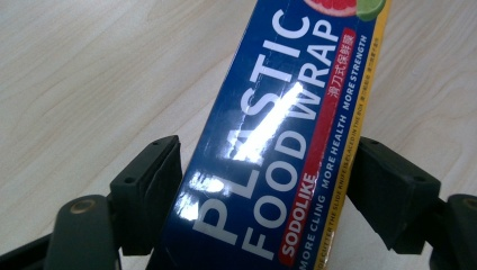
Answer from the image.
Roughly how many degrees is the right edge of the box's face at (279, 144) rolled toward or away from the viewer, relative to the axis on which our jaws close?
Away by 1 deg.

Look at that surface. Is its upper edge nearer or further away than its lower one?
Further away.

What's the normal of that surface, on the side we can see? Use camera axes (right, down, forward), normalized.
x=0.01, y=-0.23, z=-0.97

